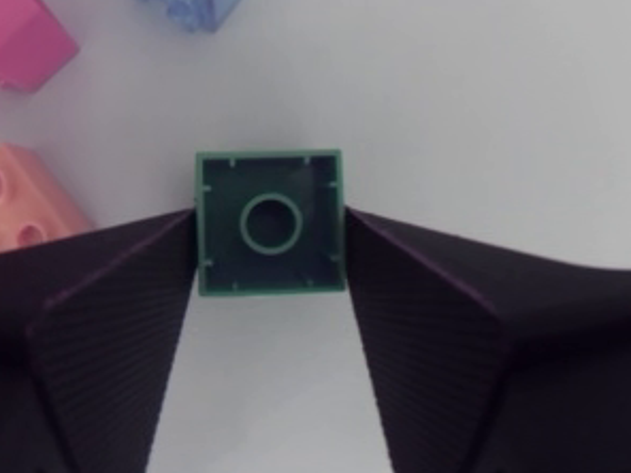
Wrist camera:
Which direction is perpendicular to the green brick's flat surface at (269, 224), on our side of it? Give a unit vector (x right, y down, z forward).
[0.11, 0.15, -0.98]
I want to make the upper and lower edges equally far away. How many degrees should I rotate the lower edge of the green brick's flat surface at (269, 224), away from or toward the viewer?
Turn it 7° toward the viewer.
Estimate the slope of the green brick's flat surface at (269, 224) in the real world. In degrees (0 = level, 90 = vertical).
4°.
